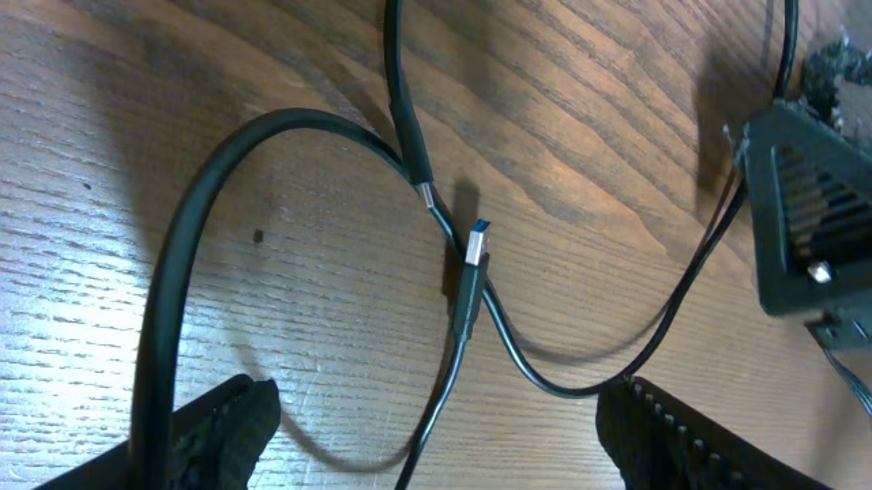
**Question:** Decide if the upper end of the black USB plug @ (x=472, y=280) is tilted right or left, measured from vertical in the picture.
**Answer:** Right

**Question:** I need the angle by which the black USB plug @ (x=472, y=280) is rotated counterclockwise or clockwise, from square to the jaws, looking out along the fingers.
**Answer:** Clockwise by 7 degrees

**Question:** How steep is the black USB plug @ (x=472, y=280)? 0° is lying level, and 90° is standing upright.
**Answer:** 5 degrees

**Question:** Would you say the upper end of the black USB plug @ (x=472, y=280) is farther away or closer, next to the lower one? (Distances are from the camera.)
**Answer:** Closer

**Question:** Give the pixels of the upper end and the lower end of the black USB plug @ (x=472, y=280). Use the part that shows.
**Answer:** (x=483, y=220) and (x=462, y=341)

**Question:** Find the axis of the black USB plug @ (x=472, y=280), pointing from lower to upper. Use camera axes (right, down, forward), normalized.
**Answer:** (0.12, -0.93, -0.36)

